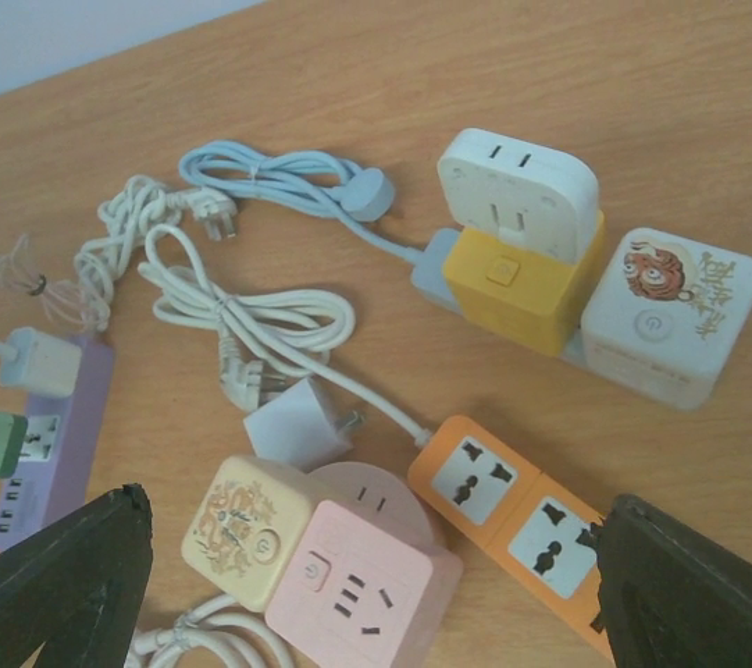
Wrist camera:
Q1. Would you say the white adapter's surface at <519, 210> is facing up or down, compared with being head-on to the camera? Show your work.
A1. Normal (right, down, forward): (-0.54, 0.82, -0.19)
Result: down

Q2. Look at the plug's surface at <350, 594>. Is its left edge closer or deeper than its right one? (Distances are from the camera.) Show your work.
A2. Normal (right, down, forward): (-0.32, -0.35, -0.88)
Result: deeper

